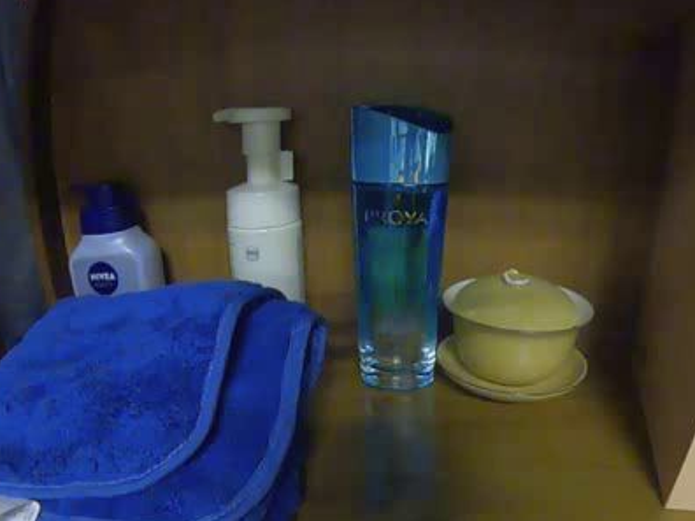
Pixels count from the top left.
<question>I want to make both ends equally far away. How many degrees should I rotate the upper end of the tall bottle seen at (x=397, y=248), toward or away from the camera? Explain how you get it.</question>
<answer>Ends: upper (x=399, y=105); lower (x=398, y=392)
Axis, lower to upper (right, down, forward): x=-0.04, y=-0.94, z=-0.33
Result: Turn it 20 deg away from the camera</answer>
